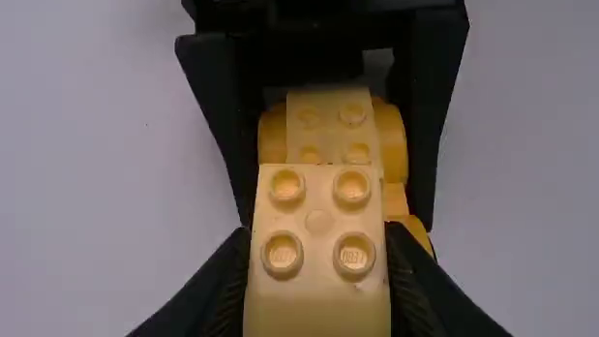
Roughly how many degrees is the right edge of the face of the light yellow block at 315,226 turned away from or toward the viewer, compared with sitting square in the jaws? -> 2 deg toward.
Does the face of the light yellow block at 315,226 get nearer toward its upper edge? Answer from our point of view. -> Nope.
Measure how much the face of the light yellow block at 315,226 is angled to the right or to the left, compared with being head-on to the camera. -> 3 deg left.
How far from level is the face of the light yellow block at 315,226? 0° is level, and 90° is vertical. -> 1 deg.
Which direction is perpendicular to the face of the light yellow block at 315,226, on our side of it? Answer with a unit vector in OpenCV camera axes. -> x=-0.08, y=-0.47, z=-0.88
